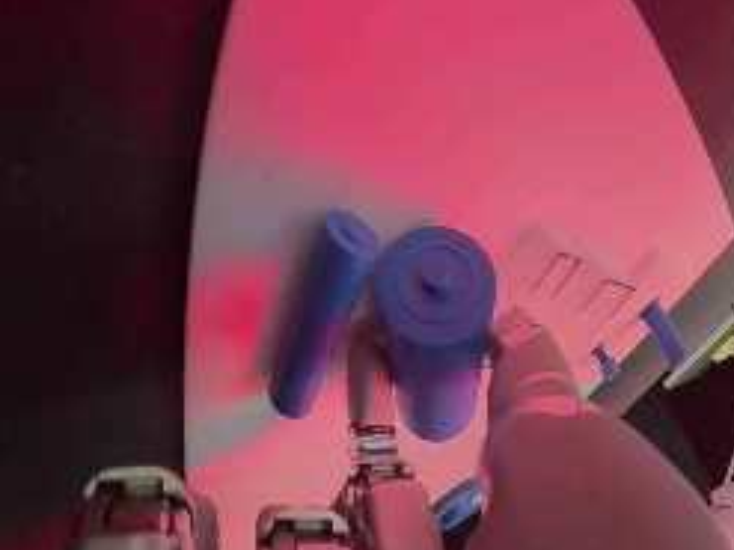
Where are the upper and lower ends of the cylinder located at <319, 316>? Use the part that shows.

<361, 220> and <282, 414>

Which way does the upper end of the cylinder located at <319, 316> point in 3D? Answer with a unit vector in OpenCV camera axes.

(0.44, -0.74, -0.51)

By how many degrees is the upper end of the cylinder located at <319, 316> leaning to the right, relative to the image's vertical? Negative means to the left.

22

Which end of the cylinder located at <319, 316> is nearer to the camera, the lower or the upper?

Upper

